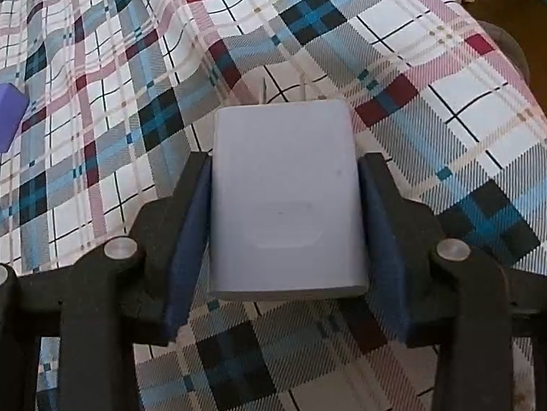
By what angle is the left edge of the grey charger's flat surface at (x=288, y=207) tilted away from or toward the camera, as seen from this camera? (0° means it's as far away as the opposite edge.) 5° away from the camera
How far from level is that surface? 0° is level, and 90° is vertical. 19°
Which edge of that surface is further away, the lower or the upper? the upper edge
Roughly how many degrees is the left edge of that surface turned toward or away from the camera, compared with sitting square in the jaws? 6° away from the camera
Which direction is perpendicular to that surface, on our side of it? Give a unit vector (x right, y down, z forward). (-0.12, -0.24, -0.96)
